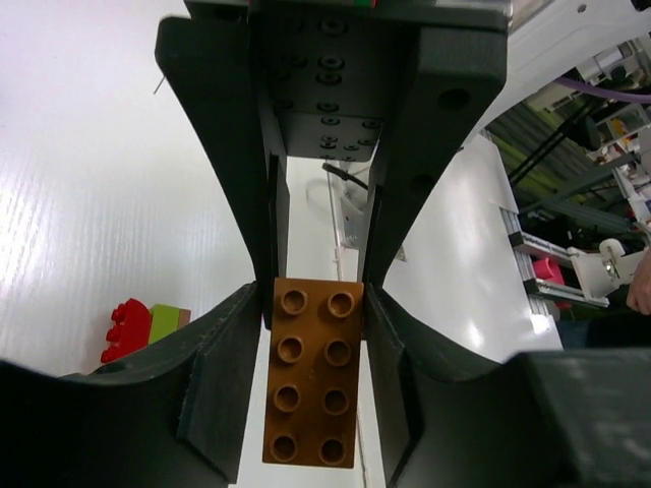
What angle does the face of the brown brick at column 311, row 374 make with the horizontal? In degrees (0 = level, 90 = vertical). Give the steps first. Normal (right, down, forward): [0.02, -0.16, -0.99]
Up: [0.62, -0.38, -0.68]
Result: 42 degrees
